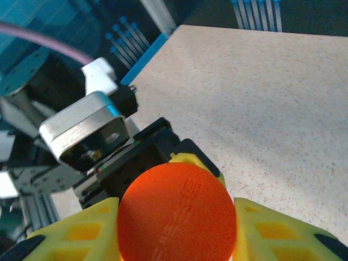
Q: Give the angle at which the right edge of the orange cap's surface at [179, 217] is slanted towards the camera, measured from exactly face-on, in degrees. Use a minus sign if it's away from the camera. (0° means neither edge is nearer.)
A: -1
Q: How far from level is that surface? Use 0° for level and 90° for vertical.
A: 30 deg
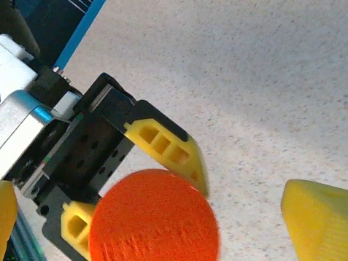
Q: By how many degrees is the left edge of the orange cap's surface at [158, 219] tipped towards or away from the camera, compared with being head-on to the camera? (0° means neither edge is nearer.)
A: 1 deg towards the camera
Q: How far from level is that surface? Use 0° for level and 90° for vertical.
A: 37 deg
